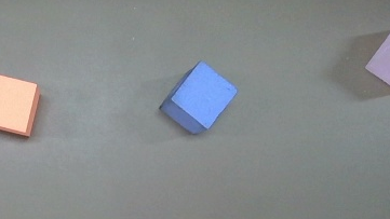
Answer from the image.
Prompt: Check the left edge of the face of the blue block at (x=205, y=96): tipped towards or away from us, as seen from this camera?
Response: towards

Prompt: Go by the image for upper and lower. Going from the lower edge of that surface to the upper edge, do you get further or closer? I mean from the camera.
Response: further

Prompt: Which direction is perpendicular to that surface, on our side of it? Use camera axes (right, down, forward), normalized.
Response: [0.28, -0.15, -0.95]

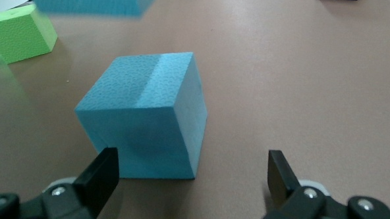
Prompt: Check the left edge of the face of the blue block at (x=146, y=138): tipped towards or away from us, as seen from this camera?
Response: away

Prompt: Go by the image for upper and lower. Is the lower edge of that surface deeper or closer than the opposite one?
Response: deeper

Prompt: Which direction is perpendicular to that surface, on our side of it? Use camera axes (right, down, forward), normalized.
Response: [-0.14, 0.67, -0.73]

